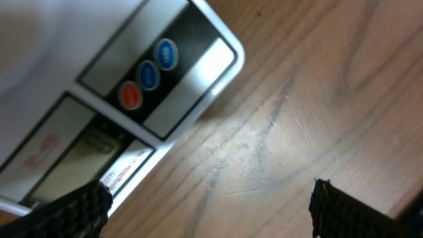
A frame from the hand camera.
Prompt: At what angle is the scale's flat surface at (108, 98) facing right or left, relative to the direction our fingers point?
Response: 19° right

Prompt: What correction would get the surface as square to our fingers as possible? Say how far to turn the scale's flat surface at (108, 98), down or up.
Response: Turn it 6° down

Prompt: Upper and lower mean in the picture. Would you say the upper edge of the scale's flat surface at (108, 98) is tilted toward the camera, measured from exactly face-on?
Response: Yes

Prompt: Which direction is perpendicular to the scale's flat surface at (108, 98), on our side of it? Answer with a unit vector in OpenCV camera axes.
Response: (0.31, 0.33, -0.89)

